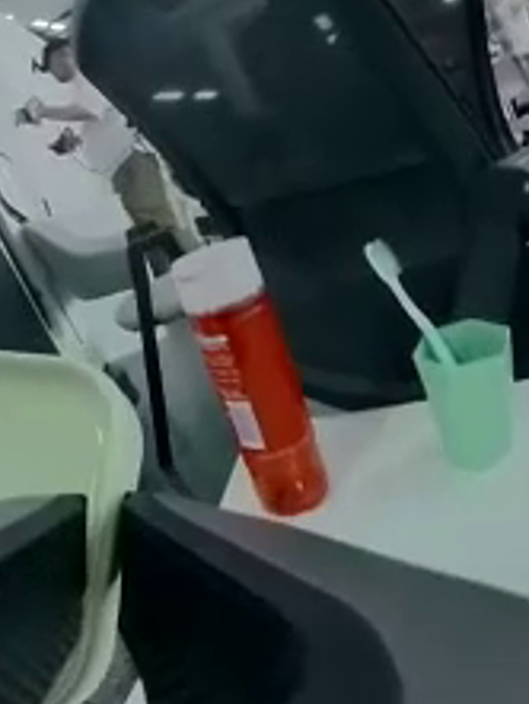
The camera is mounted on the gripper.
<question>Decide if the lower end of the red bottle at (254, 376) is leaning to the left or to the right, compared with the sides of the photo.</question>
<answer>To the right.</answer>
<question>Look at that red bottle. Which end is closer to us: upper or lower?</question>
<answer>The upper end.</answer>
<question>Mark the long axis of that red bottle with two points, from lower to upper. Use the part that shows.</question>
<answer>(303, 512) and (205, 249)</answer>
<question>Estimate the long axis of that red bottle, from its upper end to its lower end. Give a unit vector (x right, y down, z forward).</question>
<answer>(0.31, 0.87, 0.39)</answer>
